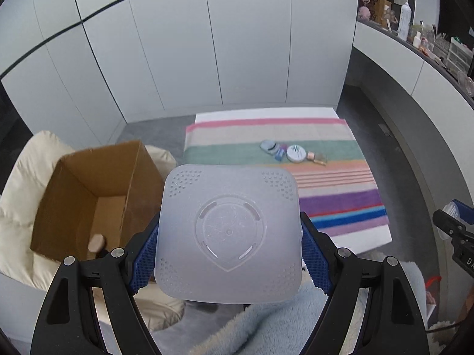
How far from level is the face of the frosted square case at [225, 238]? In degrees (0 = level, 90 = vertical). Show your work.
Normal (right, down, forward): [0.03, -0.32, -0.95]
Up: [-0.07, -0.54, -0.84]
Result: 15°
